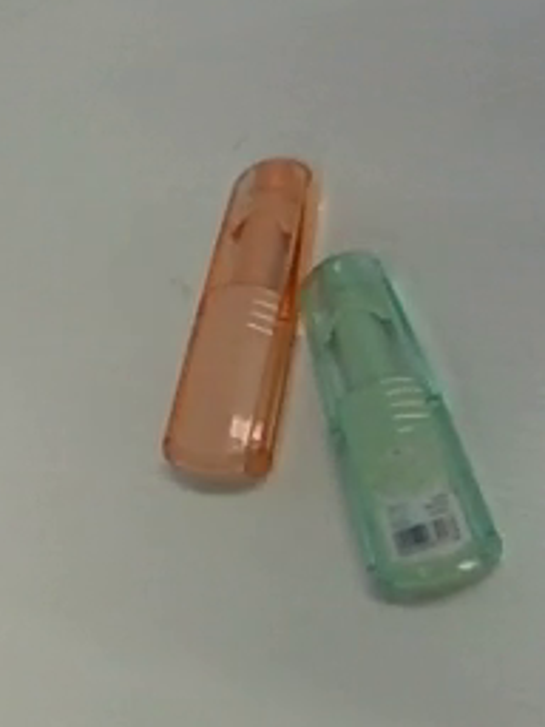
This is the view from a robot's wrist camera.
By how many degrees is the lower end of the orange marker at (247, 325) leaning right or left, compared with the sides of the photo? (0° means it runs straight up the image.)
Left by 12°.
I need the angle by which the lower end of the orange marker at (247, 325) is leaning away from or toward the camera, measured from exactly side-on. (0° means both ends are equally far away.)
Toward by 19°.
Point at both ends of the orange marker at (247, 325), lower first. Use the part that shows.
(213, 483) and (283, 158)
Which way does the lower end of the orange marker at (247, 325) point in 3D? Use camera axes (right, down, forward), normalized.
x=-0.17, y=0.94, z=-0.29
